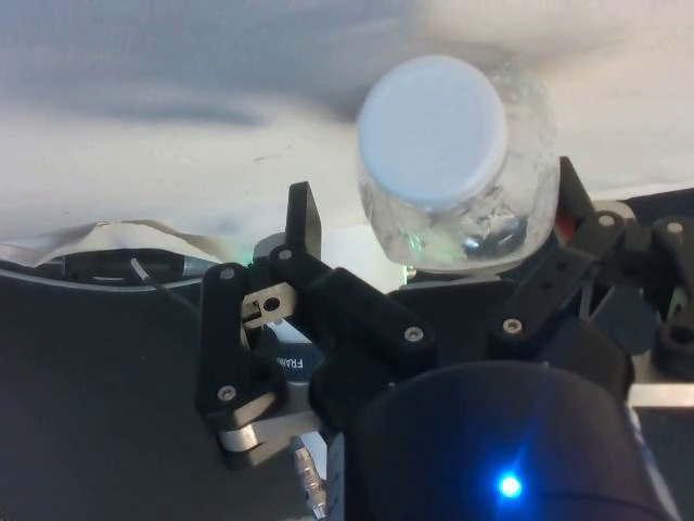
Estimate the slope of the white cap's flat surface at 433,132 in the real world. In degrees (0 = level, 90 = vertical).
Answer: 87°
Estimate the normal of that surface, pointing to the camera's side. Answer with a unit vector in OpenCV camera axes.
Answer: [-0.21, -0.06, -0.98]
